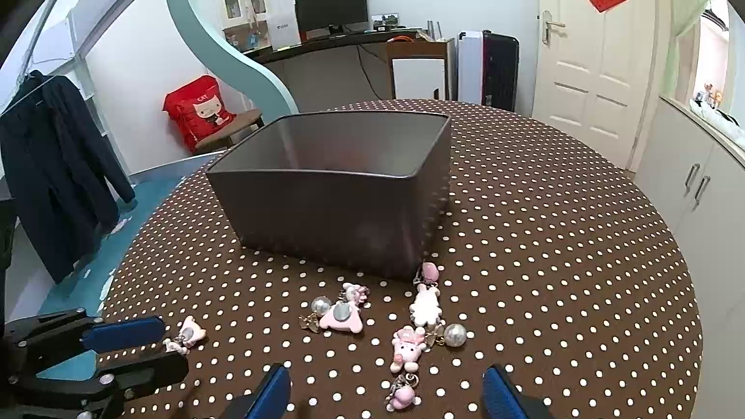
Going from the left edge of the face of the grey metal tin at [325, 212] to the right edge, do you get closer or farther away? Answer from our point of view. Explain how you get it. Normal (right, down, forward): [-0.38, 0.58, -0.72]
Result: closer
